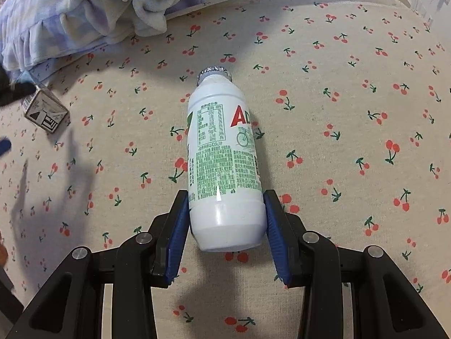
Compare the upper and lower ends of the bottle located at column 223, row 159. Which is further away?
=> the upper end
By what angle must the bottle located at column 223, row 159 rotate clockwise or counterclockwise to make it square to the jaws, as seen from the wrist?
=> turn it clockwise by 6 degrees
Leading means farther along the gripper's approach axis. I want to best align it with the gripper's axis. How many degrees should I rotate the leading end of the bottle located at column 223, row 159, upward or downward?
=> turn it downward by 46 degrees
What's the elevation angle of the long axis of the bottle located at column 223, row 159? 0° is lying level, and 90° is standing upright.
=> 2 degrees
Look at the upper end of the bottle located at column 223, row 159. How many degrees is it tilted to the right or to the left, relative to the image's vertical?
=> to the left by 4 degrees
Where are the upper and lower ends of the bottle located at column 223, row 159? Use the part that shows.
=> column 216, row 66 and column 230, row 252
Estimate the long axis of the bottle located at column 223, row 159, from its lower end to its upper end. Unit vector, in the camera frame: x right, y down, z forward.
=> (-0.07, -0.93, 0.37)
